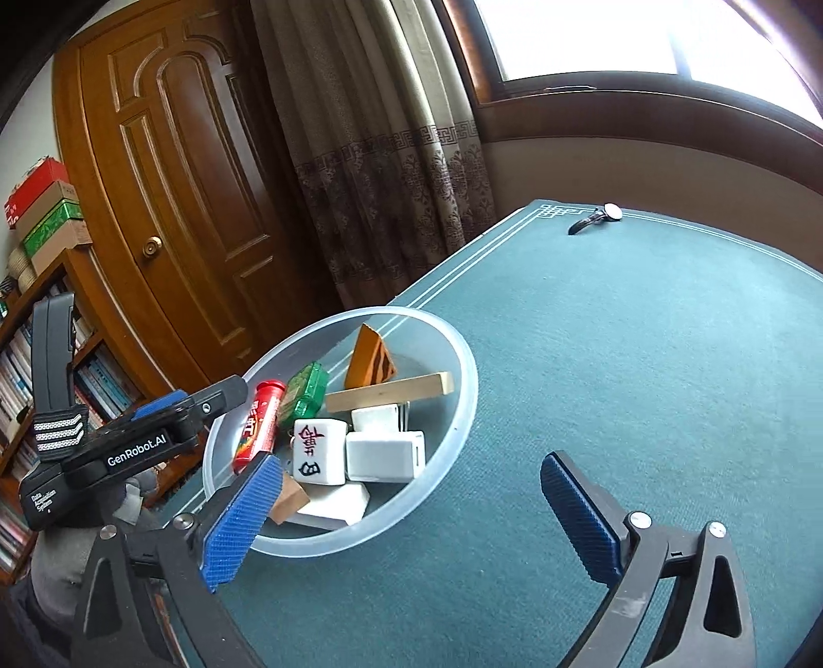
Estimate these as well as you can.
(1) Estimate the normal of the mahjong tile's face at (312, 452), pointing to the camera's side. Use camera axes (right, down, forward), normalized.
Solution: (-0.35, -0.34, -0.87)
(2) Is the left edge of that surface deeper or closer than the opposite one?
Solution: deeper
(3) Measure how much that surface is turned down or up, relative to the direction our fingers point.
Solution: up by 31°
